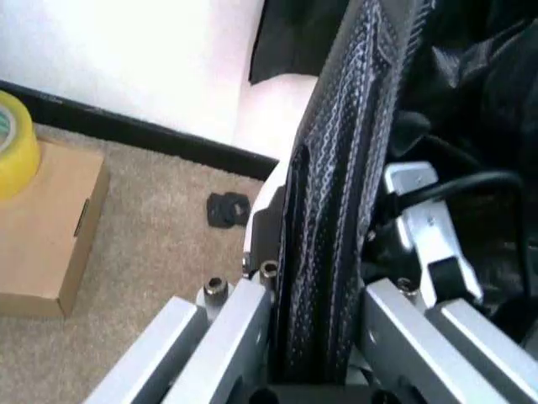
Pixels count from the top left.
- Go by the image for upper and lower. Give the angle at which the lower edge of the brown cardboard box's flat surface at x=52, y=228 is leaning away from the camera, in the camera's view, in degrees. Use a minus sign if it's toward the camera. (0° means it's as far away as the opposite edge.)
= -32
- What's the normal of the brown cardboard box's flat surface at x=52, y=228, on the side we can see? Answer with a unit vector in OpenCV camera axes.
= x=0.38, y=-0.56, z=-0.73
